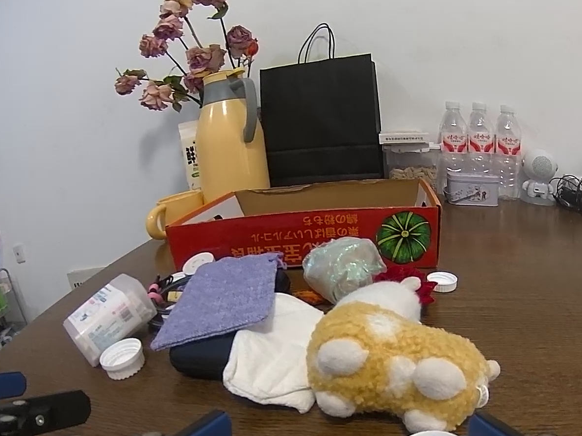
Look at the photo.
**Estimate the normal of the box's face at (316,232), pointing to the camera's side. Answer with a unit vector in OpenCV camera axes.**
[-0.22, 0.28, -0.93]

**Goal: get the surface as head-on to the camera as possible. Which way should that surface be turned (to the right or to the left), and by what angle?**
Turn it right by 10 degrees

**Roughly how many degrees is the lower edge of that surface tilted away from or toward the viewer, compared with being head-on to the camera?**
Away by 19 degrees

